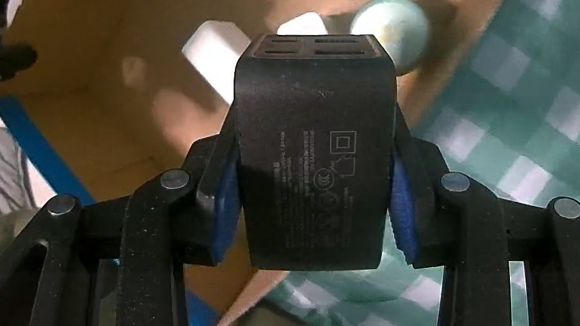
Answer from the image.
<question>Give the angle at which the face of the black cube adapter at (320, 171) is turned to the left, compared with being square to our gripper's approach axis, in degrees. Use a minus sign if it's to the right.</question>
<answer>2</answer>
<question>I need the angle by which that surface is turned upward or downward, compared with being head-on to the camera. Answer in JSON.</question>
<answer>{"direction": "down", "degrees": 29}</answer>
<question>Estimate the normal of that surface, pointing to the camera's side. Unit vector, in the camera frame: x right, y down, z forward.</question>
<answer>[-0.09, 0.46, -0.88]</answer>
